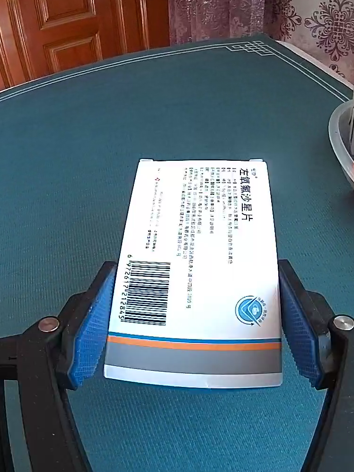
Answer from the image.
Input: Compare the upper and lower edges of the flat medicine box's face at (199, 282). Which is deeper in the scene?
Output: The upper edge.
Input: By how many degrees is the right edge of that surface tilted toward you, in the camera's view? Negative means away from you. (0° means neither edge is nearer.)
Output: 1
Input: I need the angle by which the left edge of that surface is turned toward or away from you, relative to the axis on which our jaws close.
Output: 2° away from me.
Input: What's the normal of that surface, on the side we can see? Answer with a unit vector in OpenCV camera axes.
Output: [-0.08, -0.43, -0.90]
